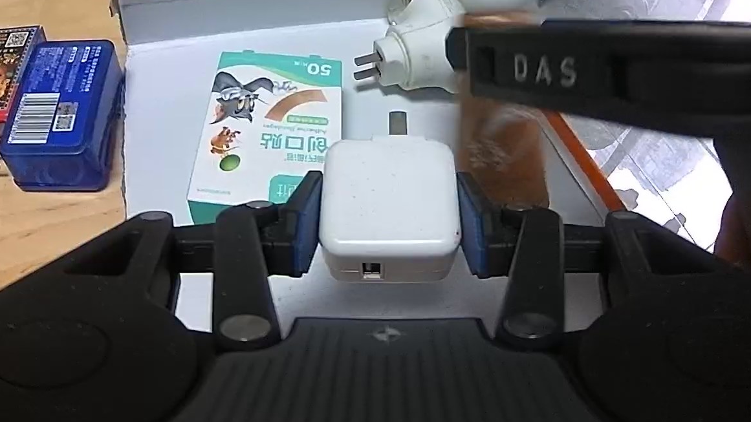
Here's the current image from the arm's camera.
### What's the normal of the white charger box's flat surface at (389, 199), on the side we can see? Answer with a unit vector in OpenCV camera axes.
[-0.05, -0.50, -0.87]

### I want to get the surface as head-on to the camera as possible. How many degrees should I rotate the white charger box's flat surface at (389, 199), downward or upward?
turn it 31° down

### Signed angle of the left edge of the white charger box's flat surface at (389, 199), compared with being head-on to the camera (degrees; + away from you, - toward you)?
2

